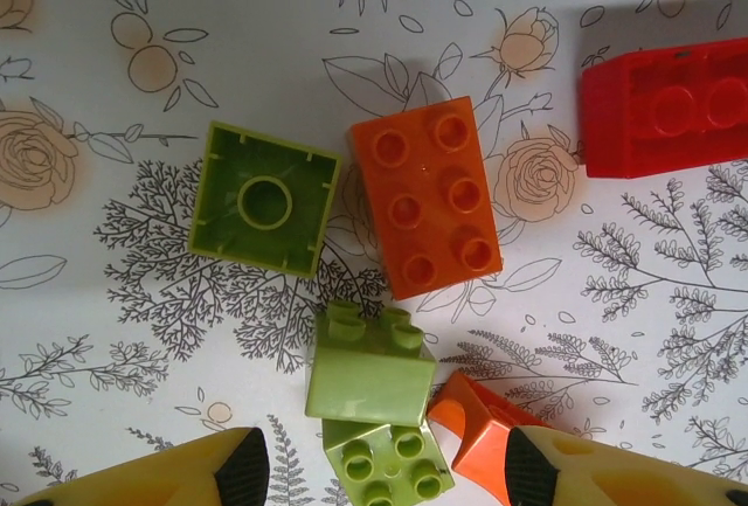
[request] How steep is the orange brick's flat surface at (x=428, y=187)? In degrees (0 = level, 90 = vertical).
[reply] 1°
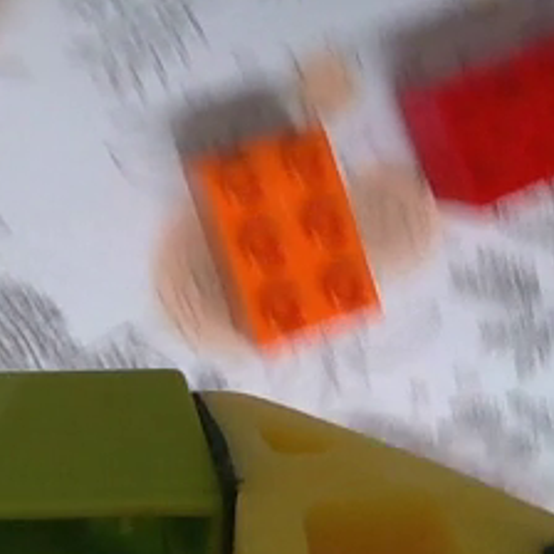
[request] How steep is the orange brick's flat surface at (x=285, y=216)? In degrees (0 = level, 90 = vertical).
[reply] 1°
